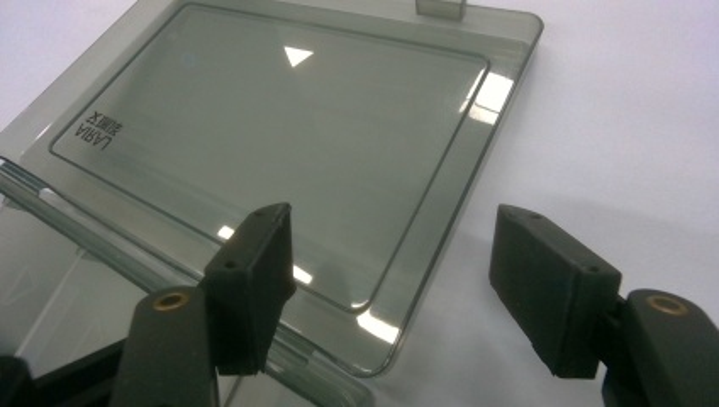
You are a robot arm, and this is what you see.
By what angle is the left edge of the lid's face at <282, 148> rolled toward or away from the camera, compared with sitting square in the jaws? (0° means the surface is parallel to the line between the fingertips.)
15° away.
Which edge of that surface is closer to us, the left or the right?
Right.
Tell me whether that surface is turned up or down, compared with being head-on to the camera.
Up.
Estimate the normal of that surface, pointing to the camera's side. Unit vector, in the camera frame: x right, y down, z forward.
(-0.25, -0.36, -0.90)
